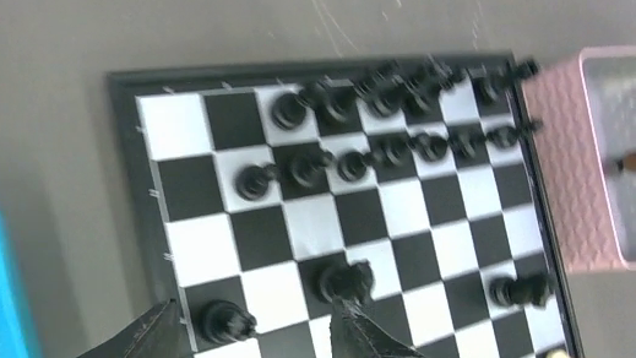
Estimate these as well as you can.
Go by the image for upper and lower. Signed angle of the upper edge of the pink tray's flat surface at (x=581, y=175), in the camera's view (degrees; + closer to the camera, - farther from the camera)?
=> 5
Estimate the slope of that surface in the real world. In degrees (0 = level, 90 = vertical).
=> 90°
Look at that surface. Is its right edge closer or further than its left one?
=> closer
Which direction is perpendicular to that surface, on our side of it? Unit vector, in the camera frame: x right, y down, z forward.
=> x=-0.85, y=0.09, z=-0.52
